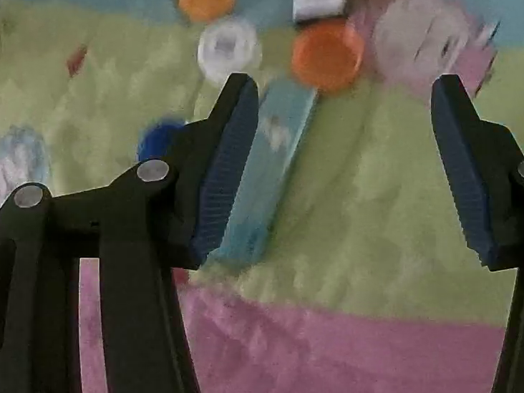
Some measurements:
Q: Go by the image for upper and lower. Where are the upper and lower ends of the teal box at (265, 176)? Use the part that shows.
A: (295, 79) and (236, 272)
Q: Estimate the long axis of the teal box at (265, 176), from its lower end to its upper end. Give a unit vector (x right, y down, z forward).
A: (0.29, -0.94, 0.17)
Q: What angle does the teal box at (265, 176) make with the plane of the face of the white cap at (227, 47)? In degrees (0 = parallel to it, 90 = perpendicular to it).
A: 3°
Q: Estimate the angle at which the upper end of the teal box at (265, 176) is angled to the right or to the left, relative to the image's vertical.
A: 17° right
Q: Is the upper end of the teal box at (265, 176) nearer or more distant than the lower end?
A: more distant
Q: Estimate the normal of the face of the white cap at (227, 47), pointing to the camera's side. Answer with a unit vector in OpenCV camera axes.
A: (-0.29, -0.19, -0.94)
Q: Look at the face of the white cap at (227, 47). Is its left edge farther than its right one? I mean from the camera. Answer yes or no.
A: yes
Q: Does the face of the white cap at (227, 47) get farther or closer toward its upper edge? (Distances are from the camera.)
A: farther
